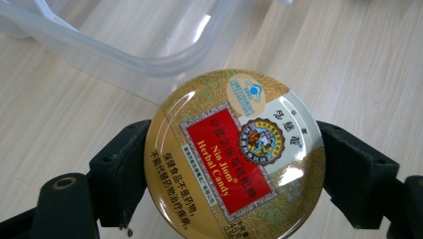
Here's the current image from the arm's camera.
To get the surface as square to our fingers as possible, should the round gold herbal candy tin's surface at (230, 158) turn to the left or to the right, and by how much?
0°.

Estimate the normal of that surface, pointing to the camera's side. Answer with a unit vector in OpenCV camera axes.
(-0.01, -0.16, -0.99)

